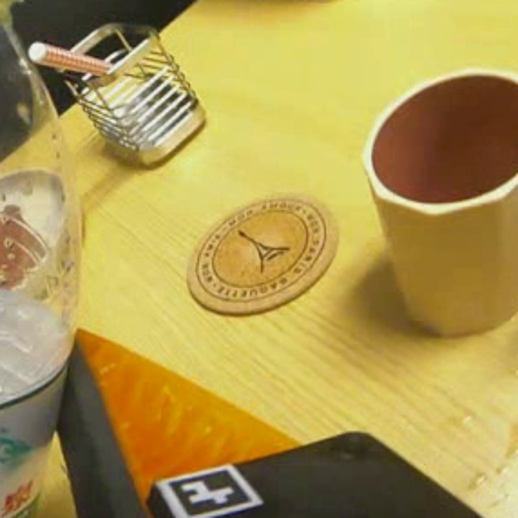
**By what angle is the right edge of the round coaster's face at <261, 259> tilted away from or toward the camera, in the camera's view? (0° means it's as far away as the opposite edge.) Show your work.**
Normal (right, down, forward): [-0.28, -0.57, -0.77]
Result: 20° toward.

